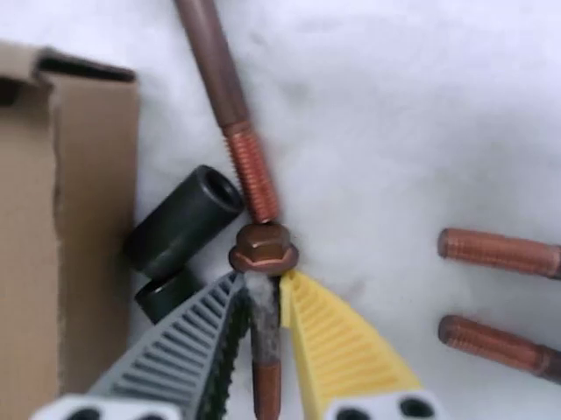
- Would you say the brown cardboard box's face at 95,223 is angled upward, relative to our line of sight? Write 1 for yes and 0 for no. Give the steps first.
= Normal (right, down, forward): (0.99, 0.15, -0.06)
Result: 0
